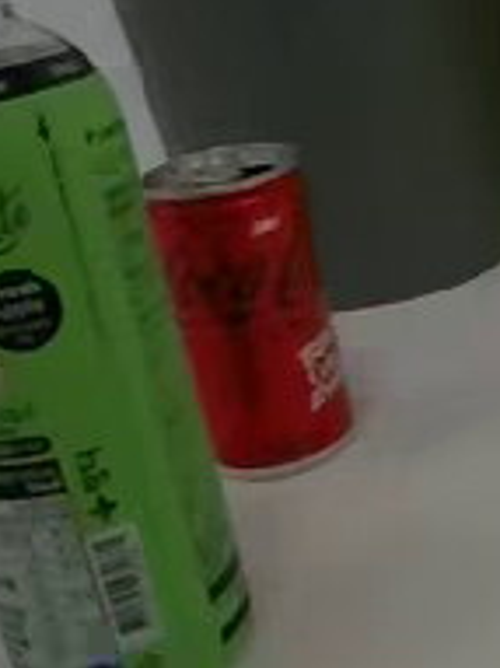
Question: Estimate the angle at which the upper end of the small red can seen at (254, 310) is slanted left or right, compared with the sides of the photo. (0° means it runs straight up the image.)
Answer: 14 deg left.

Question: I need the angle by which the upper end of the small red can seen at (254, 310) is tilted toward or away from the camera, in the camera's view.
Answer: 19 deg toward.

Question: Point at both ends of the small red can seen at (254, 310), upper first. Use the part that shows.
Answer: (214, 149) and (294, 469)

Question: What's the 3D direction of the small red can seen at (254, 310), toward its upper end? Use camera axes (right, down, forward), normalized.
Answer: x=-0.23, y=-0.92, z=-0.33

